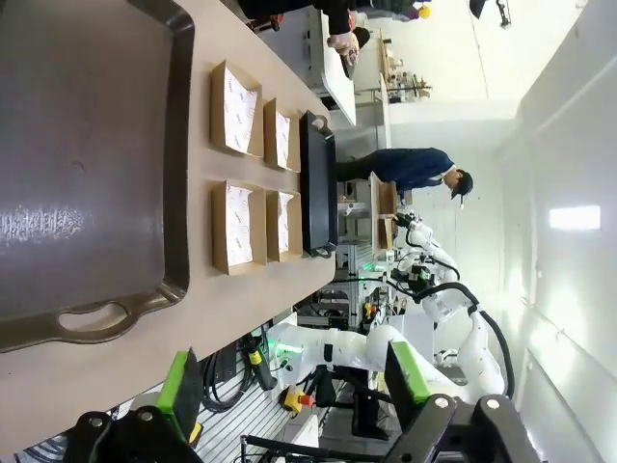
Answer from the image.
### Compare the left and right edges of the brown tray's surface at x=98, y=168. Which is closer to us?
Left

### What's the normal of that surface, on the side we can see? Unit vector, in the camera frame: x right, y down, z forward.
[0.94, -0.02, -0.33]

